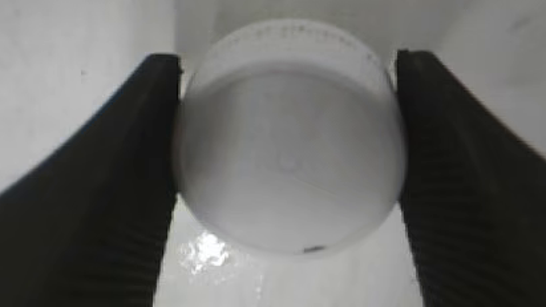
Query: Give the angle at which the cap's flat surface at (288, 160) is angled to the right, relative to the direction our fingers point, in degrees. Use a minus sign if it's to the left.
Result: -3
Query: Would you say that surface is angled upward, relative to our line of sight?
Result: No.
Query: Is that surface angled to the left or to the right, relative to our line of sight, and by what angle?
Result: 2° left.
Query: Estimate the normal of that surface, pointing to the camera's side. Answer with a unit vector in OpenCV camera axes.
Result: (-0.05, 0.52, -0.85)
